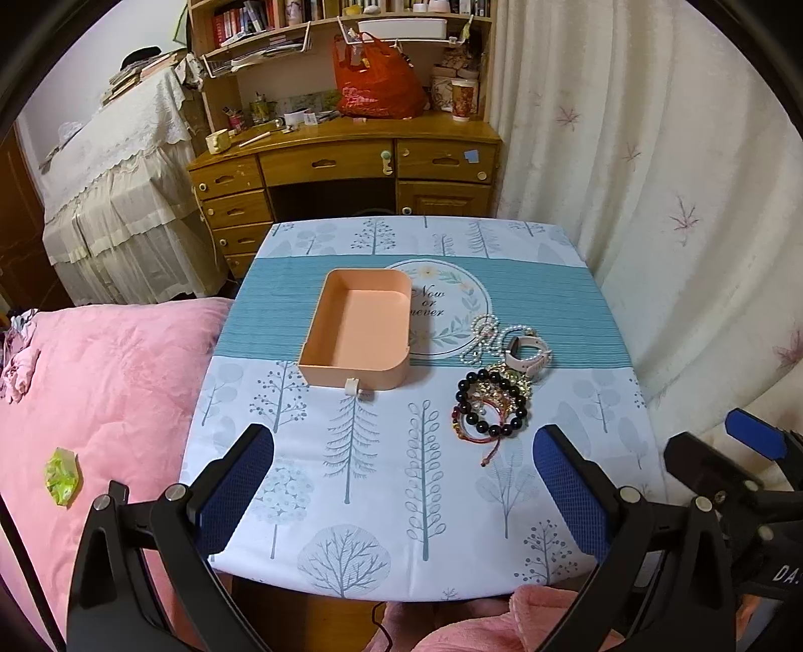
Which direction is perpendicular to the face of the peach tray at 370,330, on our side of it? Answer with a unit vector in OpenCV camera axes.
(-0.03, -0.61, -0.79)
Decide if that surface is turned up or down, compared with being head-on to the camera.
up
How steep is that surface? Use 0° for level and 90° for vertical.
1 degree
